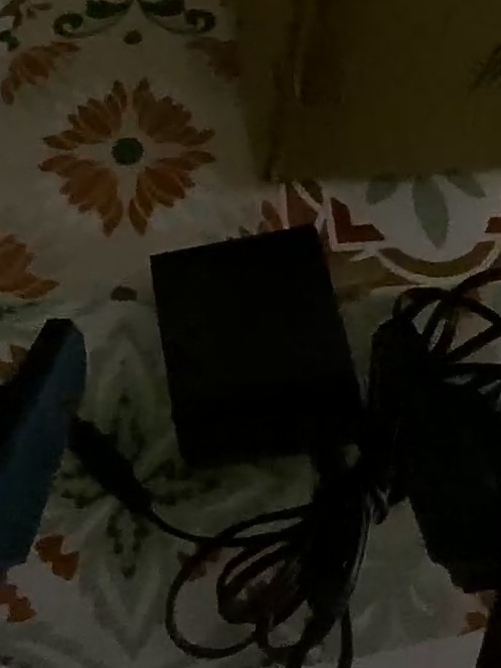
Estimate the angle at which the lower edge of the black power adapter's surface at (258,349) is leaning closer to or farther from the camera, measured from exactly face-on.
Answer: Closer by 18°.
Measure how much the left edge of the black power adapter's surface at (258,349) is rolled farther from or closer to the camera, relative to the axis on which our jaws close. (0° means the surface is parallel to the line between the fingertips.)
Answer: Farther by 1°.
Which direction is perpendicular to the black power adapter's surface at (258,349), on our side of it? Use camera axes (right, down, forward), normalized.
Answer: (0.04, -0.34, -0.94)
